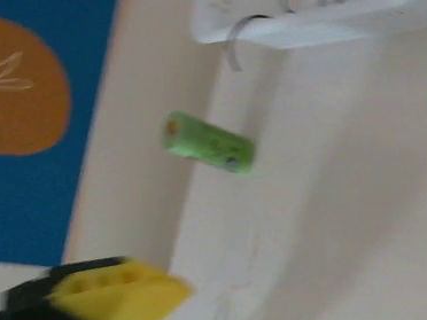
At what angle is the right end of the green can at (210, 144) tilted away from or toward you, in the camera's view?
Away from me by 27 degrees
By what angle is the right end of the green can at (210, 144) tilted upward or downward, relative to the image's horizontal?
Downward by 19 degrees
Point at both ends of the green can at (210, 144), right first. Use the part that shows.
(253, 160) and (163, 128)
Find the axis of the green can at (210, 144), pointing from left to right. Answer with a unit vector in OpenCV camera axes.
[0.85, 0.25, 0.46]
